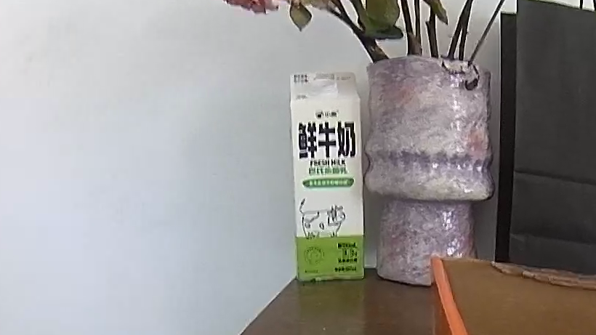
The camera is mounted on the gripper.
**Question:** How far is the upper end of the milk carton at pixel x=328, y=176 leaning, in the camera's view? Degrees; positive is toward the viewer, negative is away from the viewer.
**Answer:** 1

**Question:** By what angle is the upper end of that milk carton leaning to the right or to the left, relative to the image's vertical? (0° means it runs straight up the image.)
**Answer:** 1° to the left

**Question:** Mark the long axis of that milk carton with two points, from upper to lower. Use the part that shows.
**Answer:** x=326, y=73 and x=330, y=281

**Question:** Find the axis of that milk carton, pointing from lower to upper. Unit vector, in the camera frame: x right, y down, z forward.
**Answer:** x=-0.03, y=-1.00, z=0.00

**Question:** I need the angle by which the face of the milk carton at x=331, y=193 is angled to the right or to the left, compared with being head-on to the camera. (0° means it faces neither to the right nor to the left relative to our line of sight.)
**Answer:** 4° to the right

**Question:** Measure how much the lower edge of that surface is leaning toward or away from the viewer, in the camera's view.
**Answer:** 3° away from the viewer

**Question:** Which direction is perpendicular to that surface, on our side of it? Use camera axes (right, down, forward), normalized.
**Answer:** x=0.01, y=0.00, z=-1.00

